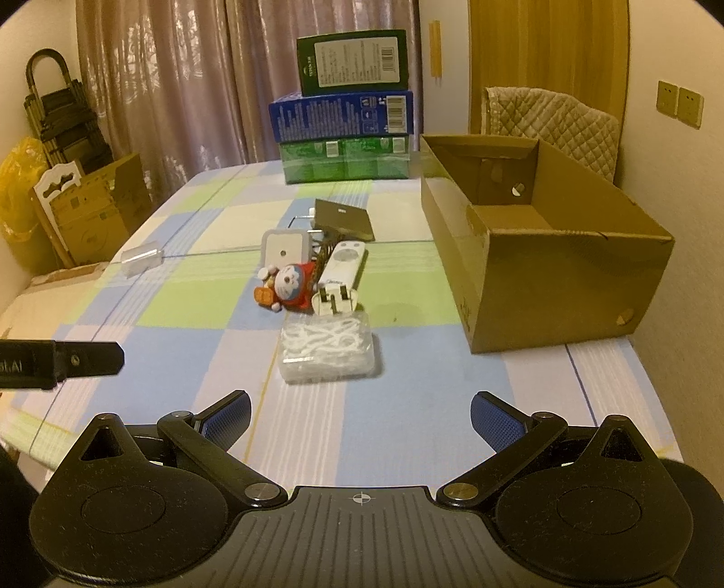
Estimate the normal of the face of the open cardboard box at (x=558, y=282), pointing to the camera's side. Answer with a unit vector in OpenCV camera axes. x=-0.01, y=0.62, z=-0.79
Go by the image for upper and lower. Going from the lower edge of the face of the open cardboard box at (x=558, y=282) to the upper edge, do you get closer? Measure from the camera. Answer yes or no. Yes.
